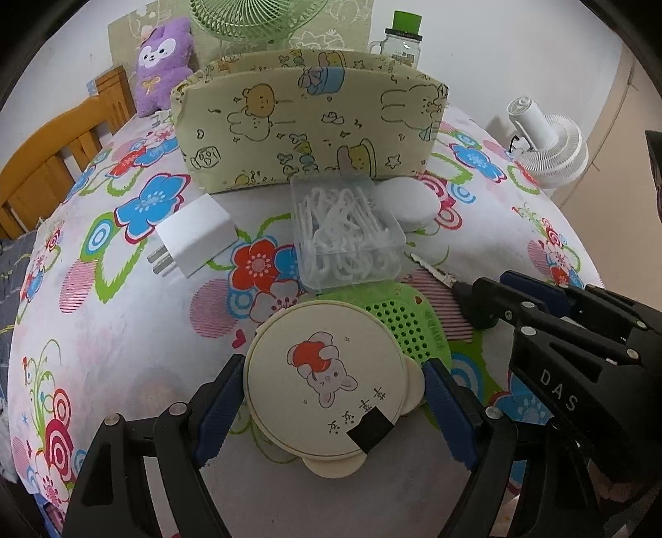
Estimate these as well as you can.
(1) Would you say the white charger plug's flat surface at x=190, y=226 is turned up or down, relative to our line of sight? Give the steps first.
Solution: Normal (right, down, forward): [0.10, -0.55, -0.83]
Result: up
